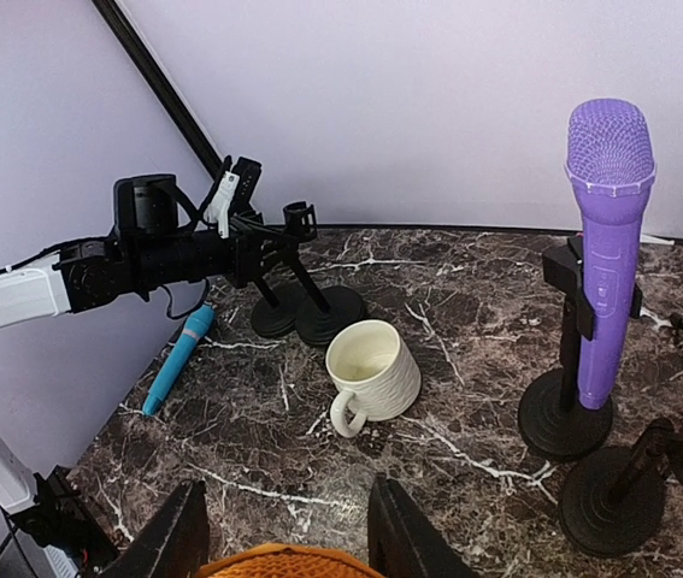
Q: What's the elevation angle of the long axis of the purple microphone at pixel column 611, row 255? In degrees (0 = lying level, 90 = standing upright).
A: 87°
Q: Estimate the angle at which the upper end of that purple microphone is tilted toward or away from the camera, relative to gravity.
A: away from the camera by 1°
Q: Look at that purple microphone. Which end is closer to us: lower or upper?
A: the upper end
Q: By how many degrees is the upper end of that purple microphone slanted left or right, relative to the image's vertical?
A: 0°
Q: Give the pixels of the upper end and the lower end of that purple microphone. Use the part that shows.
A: column 598, row 99 and column 597, row 410
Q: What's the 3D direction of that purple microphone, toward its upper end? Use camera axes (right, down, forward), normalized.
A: x=-0.40, y=-0.70, z=-0.59
